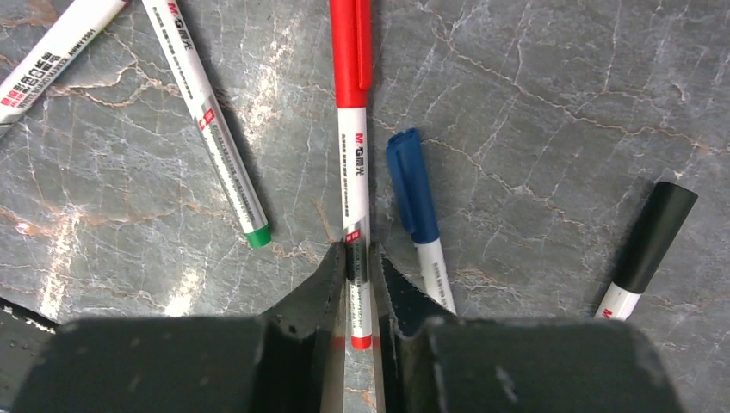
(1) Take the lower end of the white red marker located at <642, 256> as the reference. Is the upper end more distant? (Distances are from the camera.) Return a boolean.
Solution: false
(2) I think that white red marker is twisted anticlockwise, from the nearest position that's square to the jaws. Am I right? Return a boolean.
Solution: false
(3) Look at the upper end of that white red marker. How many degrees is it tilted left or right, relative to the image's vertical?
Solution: 27 degrees right
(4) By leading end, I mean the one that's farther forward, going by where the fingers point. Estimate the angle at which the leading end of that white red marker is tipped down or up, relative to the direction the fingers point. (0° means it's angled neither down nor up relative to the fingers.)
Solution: 56 degrees up
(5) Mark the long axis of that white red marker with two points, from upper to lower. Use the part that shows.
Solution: <679, 185> and <607, 323>
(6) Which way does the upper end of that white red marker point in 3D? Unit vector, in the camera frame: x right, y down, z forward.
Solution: [0.26, -0.93, -0.27]
